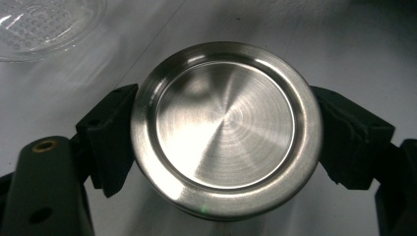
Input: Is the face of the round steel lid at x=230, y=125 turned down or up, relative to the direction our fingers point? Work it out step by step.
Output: Normal (right, down, forward): (-0.01, -0.34, -0.94)
Fingers: (0.00, -0.30, 0.95)
Result: Up.
